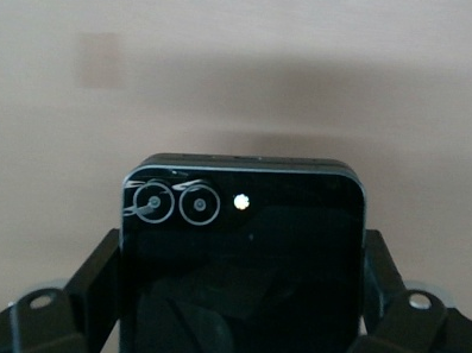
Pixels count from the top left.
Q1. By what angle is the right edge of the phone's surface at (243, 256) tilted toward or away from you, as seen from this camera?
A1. 3 deg toward me

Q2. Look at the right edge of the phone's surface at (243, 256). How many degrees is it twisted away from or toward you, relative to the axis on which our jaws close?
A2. 1 deg away from me

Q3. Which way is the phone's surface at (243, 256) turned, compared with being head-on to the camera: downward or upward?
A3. Downward

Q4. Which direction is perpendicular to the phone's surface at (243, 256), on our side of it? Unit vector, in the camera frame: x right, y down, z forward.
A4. x=-0.06, y=0.26, z=-0.96

